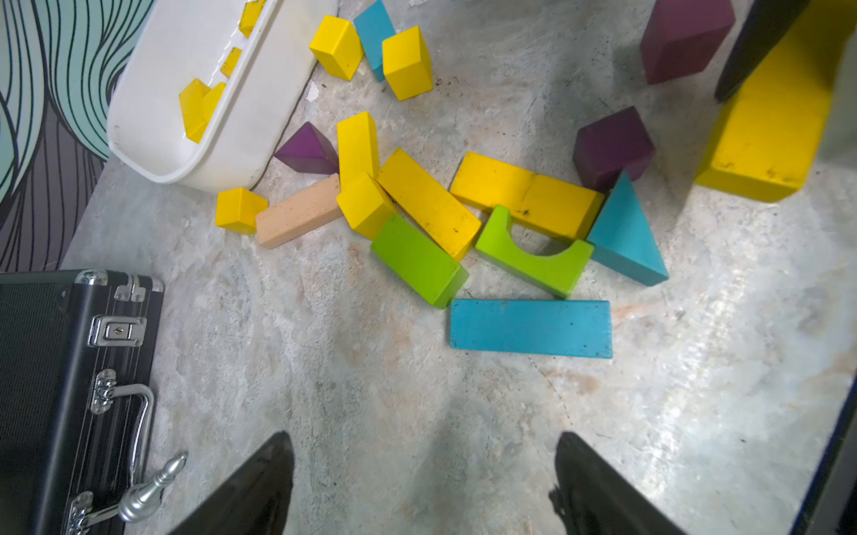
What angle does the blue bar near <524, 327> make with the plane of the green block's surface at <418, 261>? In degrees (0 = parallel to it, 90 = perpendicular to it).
2 deg.
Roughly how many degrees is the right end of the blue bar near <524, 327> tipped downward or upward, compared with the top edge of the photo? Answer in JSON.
{"direction": "down", "degrees": 3}
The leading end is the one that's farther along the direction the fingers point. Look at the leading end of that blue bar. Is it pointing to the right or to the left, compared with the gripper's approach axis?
Left.
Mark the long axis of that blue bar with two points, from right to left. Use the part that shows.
<611, 333> and <450, 323>
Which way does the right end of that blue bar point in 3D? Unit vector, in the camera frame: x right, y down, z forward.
[0.94, -0.01, -0.34]
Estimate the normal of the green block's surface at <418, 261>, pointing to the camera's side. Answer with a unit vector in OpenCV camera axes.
[-0.30, -0.19, -0.93]
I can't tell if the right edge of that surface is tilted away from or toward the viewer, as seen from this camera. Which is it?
Toward.
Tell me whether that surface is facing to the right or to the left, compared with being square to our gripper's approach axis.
Left.
